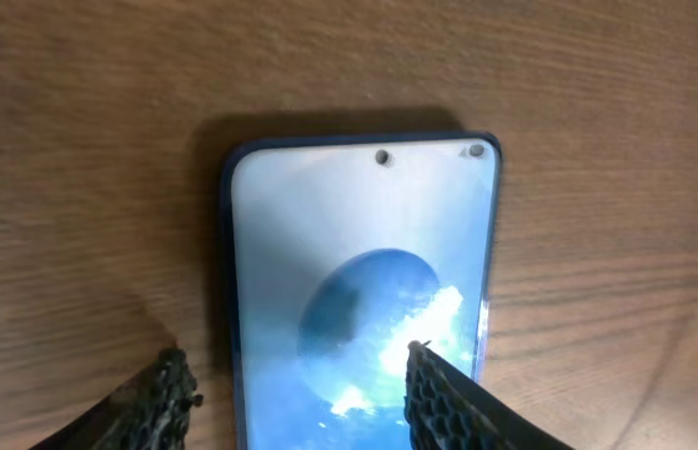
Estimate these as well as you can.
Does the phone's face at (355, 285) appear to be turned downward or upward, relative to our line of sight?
down
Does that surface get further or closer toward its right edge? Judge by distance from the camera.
further
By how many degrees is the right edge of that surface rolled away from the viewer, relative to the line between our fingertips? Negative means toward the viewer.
19
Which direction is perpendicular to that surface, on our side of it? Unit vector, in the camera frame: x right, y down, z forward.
x=0.43, y=0.25, z=-0.87
